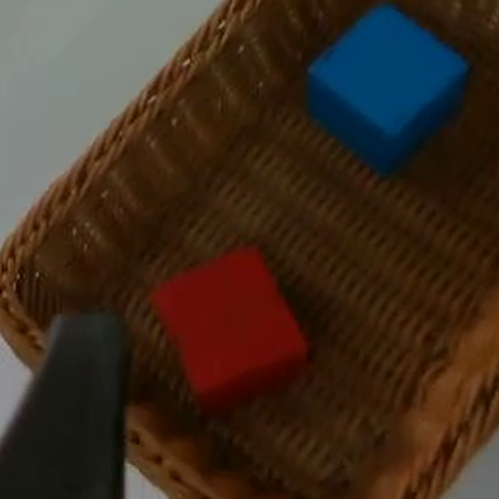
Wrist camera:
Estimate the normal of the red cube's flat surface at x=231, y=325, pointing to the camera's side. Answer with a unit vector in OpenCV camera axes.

x=-0.03, y=-0.33, z=-0.94

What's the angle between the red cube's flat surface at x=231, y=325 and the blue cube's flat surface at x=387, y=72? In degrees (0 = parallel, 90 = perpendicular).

1°

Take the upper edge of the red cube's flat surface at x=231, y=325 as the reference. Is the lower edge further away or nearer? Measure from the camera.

nearer

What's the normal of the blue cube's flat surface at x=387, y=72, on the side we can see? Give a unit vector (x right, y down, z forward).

x=-0.03, y=-0.32, z=-0.95

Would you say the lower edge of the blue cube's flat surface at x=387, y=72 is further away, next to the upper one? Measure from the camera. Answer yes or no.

no

